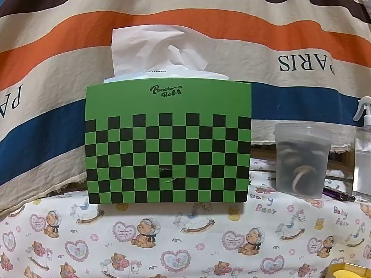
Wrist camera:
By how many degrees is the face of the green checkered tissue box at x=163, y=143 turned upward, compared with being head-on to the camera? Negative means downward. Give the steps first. Normal (right, down, forward): [0.04, -0.04, -1.00]
Result: 1
